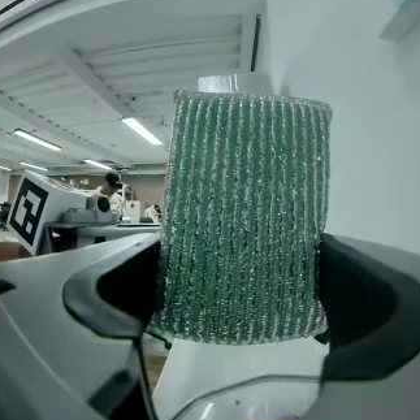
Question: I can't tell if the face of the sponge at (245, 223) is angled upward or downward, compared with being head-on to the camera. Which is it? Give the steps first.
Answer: Normal (right, down, forward): (-0.12, 0.08, -0.99)
Result: Downward

